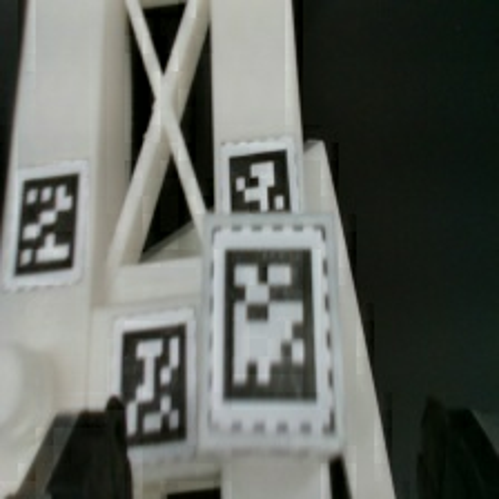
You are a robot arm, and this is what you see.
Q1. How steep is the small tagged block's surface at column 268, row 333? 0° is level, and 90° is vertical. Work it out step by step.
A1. Normal (right, down, forward): (-0.07, -0.32, -0.94)
Up: (0.02, 0.11, -0.99)
Result: 26°.

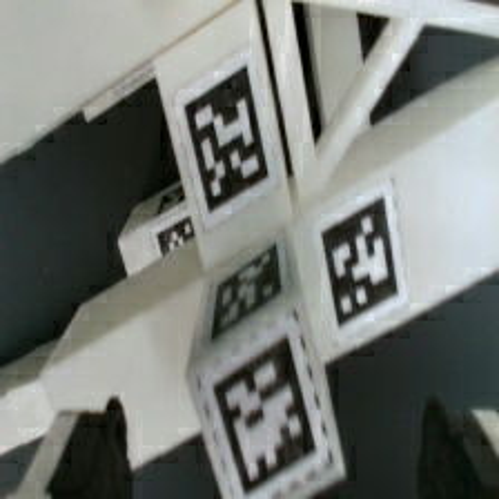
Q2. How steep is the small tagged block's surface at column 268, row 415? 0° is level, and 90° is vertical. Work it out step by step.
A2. Normal (right, down, forward): (-0.01, 0.29, -0.96)
Up: (-0.04, 0.34, -0.94)
Result: 3°.

